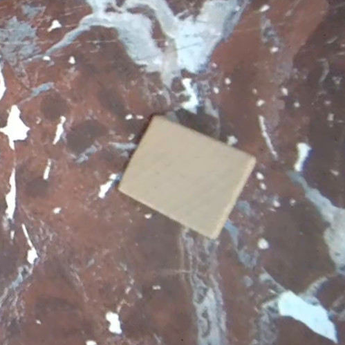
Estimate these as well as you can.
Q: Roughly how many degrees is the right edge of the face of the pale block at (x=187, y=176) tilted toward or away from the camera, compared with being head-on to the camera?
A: 0 degrees
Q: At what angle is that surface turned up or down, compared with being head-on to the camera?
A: 0 degrees
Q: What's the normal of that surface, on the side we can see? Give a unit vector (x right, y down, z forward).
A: (-0.01, 0.00, -1.00)
